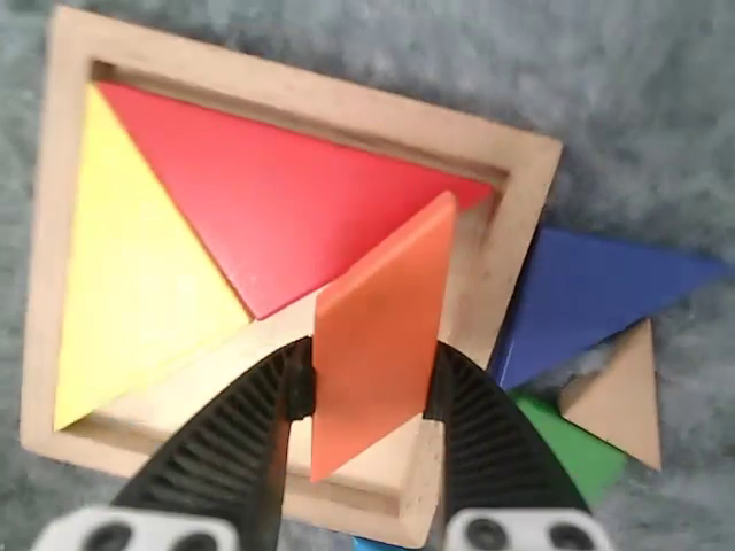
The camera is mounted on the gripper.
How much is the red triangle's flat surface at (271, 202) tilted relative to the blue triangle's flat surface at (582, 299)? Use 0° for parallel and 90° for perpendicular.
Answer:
1°
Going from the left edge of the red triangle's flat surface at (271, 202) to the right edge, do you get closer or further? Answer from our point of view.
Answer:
closer
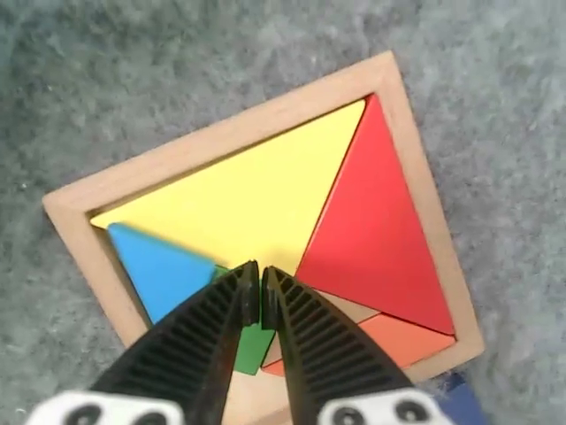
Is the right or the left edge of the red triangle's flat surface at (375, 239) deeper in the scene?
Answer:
right
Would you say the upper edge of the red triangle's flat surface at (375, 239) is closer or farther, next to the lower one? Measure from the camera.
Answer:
closer
